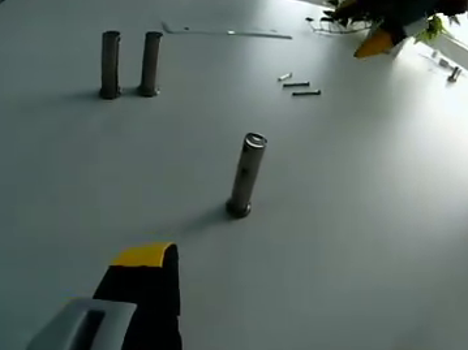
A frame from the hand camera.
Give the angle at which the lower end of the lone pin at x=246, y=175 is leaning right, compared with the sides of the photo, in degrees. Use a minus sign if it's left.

-14

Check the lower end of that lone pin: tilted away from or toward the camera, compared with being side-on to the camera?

Away from the camera

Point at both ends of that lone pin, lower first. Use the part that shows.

x=236, y=218 and x=257, y=133

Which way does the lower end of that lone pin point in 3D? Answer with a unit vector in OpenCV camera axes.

(-0.16, 0.69, 0.71)

